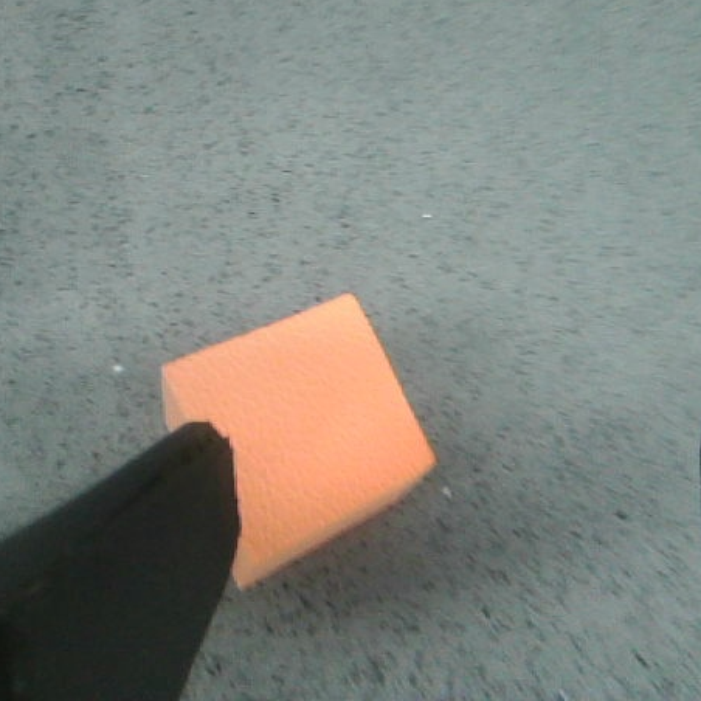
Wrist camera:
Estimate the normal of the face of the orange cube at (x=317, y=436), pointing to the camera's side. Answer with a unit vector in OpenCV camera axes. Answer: [0.17, -0.35, -0.92]
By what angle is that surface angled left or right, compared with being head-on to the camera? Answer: right by 8°
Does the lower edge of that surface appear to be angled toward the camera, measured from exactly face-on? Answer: yes
